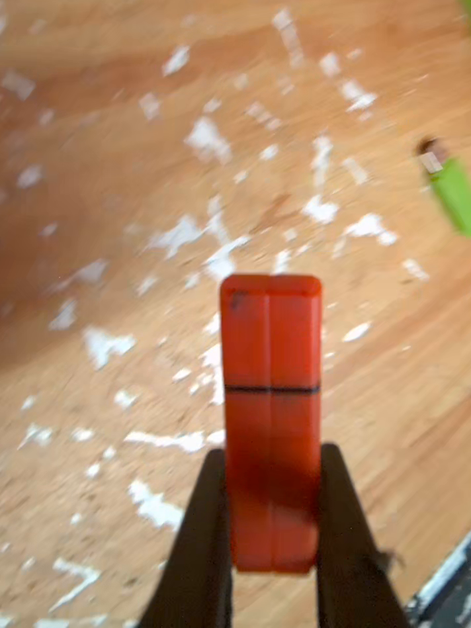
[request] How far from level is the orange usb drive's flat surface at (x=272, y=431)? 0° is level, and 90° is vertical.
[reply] 31°
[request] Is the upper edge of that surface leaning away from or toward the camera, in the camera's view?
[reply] Toward the camera
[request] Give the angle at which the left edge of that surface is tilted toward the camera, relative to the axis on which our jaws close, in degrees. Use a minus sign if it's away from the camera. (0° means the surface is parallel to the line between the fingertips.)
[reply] 0
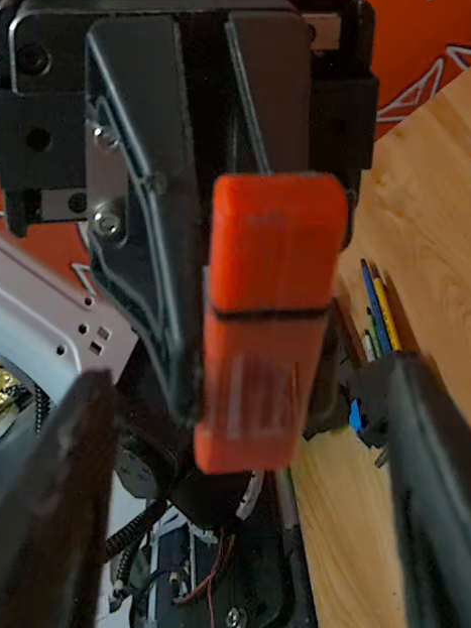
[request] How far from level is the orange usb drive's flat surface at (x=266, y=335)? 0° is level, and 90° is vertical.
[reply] 86°
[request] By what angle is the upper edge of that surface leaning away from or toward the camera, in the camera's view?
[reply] Toward the camera by 43°
